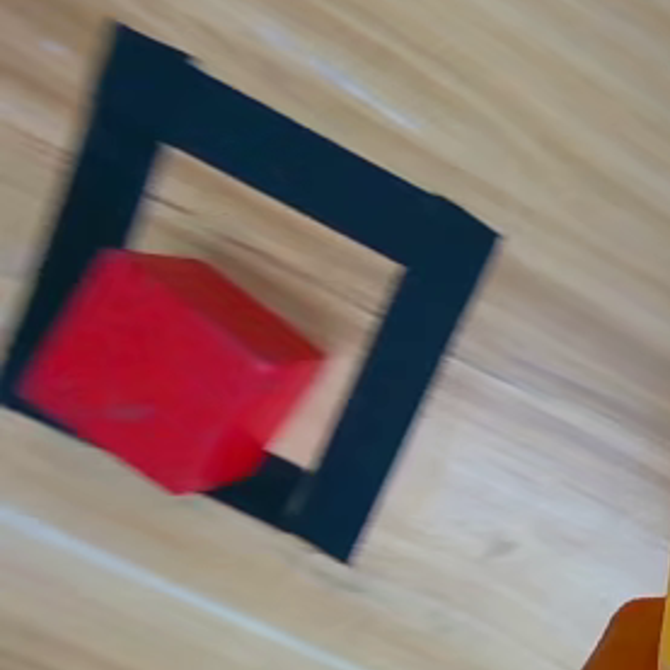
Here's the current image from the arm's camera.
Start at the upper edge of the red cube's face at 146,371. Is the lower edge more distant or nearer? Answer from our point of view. more distant
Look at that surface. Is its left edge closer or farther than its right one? farther
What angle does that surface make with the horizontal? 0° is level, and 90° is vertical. 3 deg
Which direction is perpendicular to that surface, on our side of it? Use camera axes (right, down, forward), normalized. [-0.31, 0.09, -0.95]
